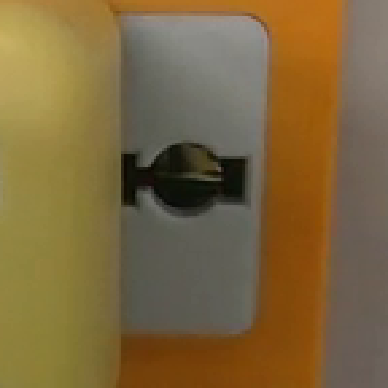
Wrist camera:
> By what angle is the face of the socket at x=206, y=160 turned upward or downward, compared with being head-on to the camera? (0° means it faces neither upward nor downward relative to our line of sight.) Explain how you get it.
Normal (right, down, forward): (0.04, 0.19, -0.98)
Result: downward by 9°
